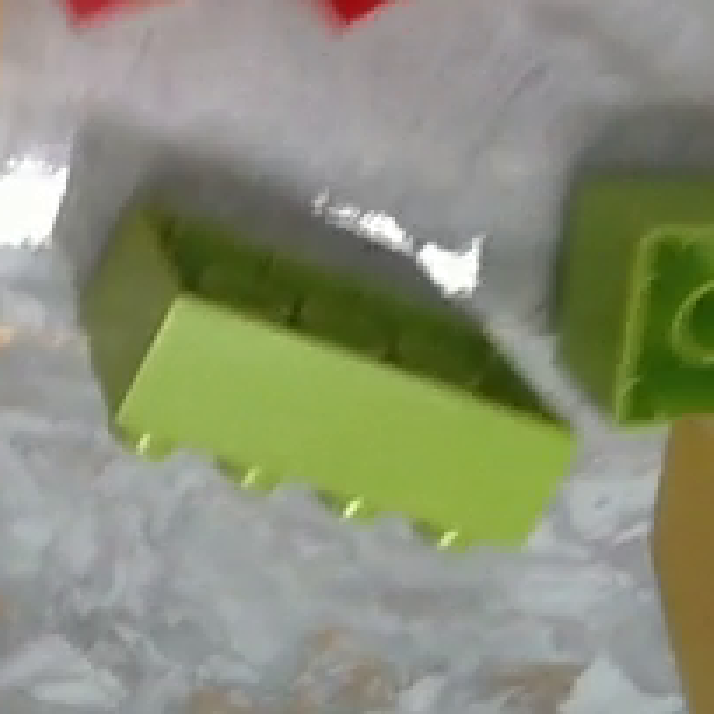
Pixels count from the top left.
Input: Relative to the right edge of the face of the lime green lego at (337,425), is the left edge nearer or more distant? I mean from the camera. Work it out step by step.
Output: Normal (right, down, forward): [0.28, 0.53, -0.80]
Result: Nearer.
